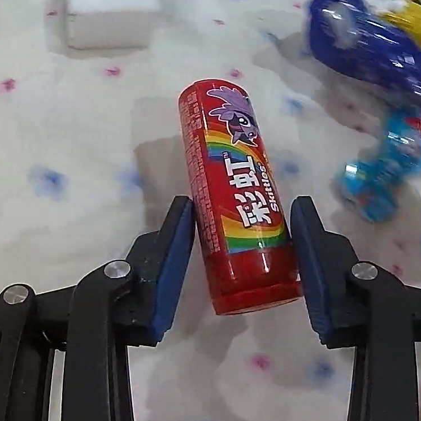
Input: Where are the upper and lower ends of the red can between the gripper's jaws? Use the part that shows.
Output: (x=211, y=78) and (x=260, y=309)
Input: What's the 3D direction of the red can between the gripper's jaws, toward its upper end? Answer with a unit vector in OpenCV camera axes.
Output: [-0.15, -0.91, 0.39]
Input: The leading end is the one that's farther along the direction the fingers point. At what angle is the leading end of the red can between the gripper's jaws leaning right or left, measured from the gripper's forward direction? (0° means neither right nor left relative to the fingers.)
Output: left by 14 degrees
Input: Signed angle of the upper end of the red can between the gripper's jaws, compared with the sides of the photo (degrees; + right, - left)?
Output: -12
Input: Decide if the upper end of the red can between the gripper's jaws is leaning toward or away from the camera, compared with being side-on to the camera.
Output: away
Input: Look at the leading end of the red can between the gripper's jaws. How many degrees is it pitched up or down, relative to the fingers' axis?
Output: up by 37 degrees
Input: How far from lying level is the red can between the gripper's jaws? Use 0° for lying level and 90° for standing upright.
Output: 5 degrees
